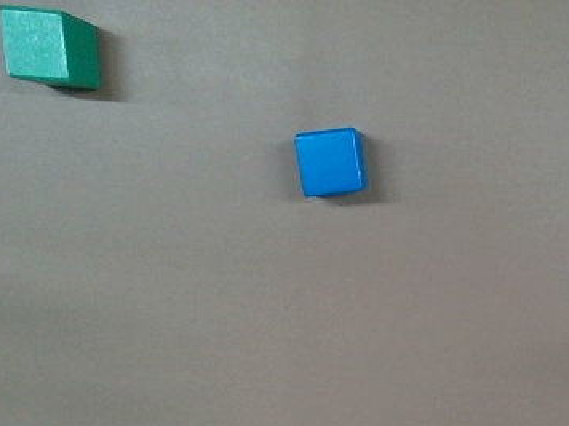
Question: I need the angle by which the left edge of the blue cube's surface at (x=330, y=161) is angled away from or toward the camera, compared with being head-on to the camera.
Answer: 11° away from the camera.

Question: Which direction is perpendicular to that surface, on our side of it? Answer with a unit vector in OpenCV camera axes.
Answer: [-0.26, 0.10, -0.96]

